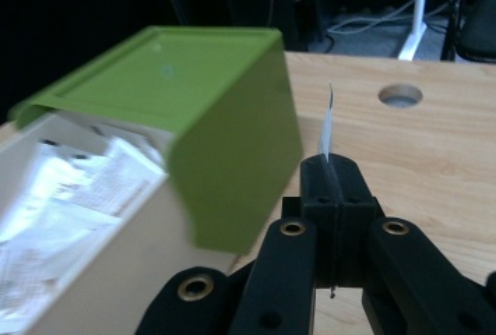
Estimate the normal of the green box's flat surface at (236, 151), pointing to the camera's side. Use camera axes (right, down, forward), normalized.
(0.84, 0.19, -0.52)
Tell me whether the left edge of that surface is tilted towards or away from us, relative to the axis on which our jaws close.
towards
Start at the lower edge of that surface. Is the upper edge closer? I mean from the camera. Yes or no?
yes
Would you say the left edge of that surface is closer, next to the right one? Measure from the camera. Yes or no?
yes
